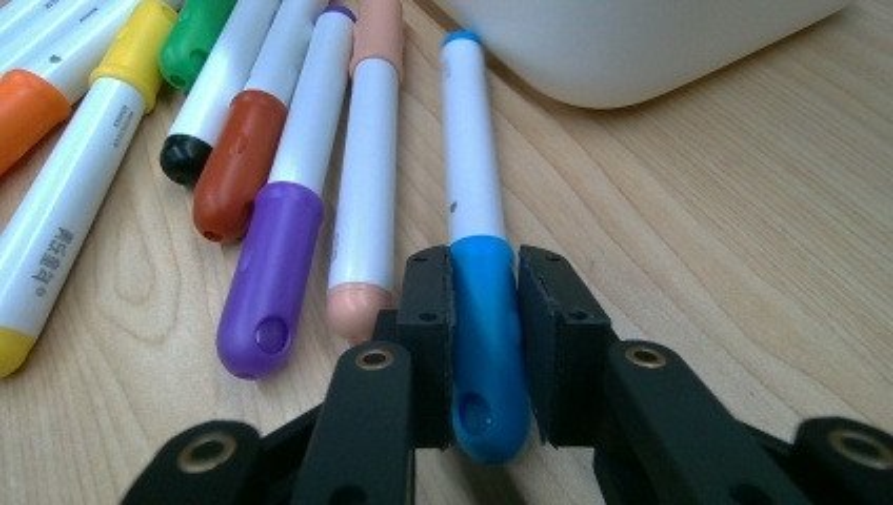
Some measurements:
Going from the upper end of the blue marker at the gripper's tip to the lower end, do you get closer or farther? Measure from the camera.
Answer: Closer
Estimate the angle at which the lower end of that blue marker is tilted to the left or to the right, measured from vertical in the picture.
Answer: Right by 5 degrees
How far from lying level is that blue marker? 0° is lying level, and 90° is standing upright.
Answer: 1 degree
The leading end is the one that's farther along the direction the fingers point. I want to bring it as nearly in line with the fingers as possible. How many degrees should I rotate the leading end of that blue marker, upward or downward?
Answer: Turn it down by 39 degrees
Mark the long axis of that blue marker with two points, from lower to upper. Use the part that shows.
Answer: (500,462) and (459,32)
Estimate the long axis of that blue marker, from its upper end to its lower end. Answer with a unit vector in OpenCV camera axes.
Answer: [0.04, 0.83, -0.55]
